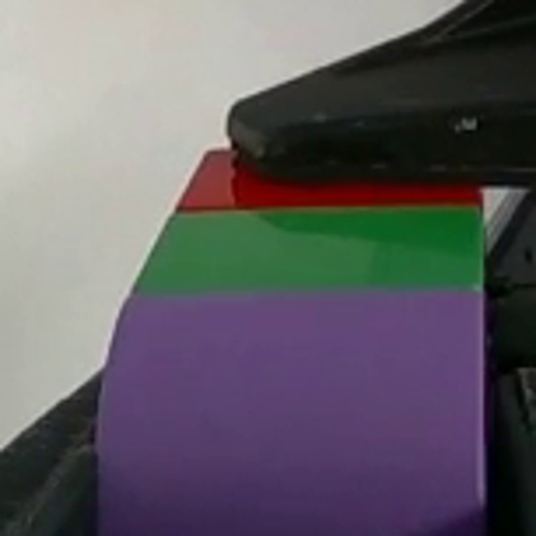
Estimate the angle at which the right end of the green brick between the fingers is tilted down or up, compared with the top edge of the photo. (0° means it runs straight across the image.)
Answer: 2° up
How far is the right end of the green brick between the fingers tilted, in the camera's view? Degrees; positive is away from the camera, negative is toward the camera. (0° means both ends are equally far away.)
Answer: 5
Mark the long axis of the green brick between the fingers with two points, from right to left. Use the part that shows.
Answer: column 482, row 246 and column 136, row 255
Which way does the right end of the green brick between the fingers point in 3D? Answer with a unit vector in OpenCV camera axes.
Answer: [1.00, -0.03, 0.06]
